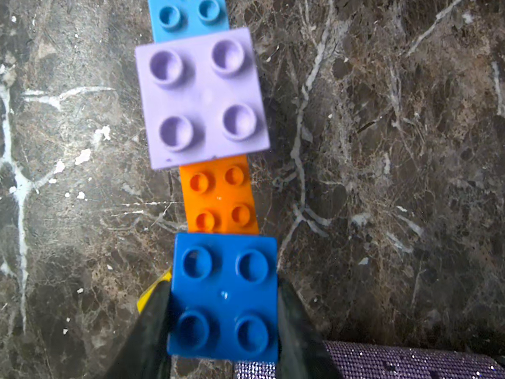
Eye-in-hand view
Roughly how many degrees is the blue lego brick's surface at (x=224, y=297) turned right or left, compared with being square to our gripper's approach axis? 0°
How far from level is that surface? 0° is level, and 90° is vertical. 12°
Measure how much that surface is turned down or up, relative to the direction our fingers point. 43° up
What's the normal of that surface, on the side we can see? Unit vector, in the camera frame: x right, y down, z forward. (0.11, -0.10, -0.99)
